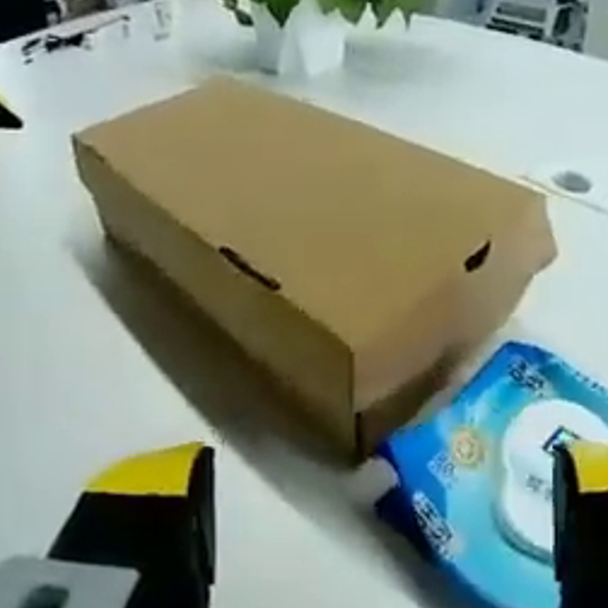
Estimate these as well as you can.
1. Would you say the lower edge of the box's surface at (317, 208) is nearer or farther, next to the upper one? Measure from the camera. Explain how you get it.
Normal (right, down, forward): [-0.08, -0.72, -0.69]
Result: Nearer
